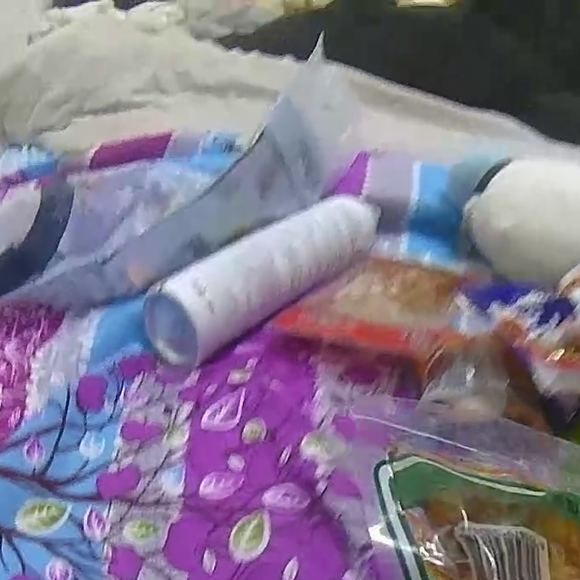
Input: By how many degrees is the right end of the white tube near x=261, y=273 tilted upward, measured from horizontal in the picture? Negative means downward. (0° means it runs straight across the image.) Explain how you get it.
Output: Ends: right x=376, y=211; left x=151, y=344
Result: 31
